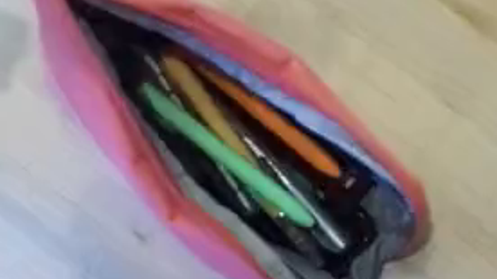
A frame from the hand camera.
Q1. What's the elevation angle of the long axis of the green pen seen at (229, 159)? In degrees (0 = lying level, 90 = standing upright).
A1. 0 degrees

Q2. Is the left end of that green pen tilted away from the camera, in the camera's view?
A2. yes

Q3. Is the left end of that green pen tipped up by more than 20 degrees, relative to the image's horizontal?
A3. yes

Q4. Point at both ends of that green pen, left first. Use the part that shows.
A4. (139, 88) and (313, 225)

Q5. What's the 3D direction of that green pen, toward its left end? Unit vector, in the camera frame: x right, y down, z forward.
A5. (-0.76, -0.59, 0.26)

